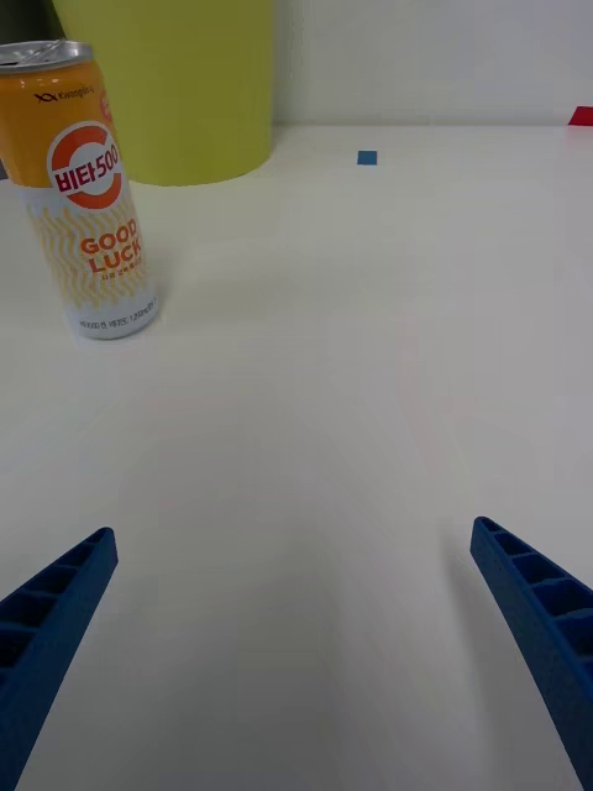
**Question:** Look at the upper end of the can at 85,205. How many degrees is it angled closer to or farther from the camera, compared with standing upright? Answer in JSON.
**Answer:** {"direction": "closer", "degrees": 1}

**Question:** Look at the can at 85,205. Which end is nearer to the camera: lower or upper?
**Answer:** upper

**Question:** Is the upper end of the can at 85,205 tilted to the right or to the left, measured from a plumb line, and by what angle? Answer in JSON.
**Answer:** {"direction": "right", "degrees": 2}

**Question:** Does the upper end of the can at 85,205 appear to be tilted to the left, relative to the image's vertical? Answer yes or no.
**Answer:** yes

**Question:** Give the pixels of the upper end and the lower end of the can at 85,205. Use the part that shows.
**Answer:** 36,40 and 122,336

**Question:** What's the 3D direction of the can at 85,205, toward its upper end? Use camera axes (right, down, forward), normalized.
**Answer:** (0.02, -0.71, -0.70)

